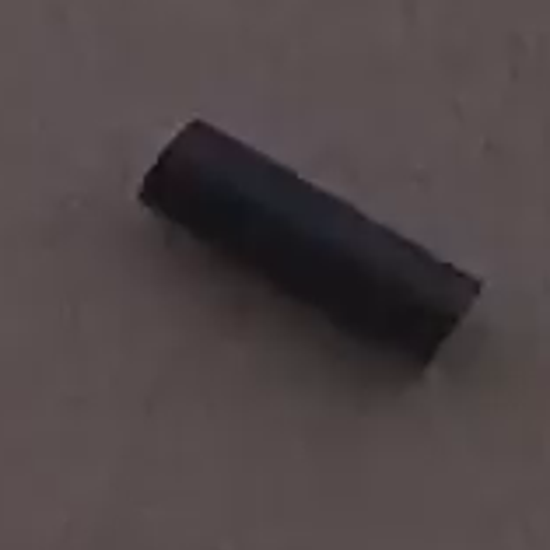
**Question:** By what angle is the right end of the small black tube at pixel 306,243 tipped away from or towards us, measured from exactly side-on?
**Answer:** 8° towards

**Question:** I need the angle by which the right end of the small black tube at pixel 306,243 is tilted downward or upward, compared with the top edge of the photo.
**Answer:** 31° down

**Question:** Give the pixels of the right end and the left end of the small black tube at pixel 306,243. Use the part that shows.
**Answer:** 455,330 and 160,152

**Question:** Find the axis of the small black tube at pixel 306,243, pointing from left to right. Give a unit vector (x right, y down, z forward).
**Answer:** (0.82, 0.56, -0.14)

